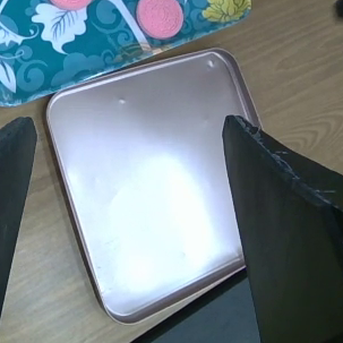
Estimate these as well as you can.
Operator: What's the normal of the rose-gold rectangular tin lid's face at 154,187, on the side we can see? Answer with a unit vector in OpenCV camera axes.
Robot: [0.44, -0.03, -0.90]
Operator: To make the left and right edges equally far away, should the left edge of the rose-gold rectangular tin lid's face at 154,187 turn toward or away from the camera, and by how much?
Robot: turn it 24° away from the camera
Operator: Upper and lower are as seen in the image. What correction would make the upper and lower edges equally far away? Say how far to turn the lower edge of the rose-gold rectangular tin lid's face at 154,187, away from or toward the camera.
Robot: 0°
